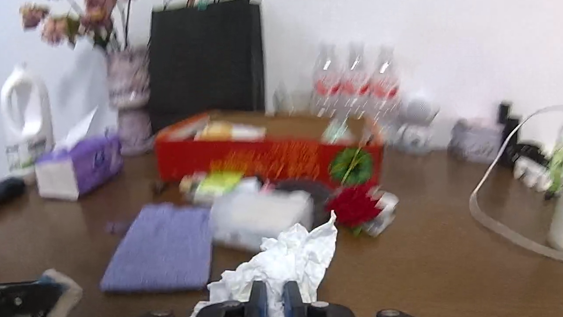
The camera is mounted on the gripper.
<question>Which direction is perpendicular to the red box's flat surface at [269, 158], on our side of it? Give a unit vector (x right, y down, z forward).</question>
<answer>(-0.17, 0.30, -0.94)</answer>
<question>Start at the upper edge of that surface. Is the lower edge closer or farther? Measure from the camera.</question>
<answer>farther</answer>
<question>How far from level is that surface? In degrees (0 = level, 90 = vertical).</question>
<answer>90 degrees</answer>
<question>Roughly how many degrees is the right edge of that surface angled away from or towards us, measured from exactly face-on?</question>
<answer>12 degrees towards</answer>
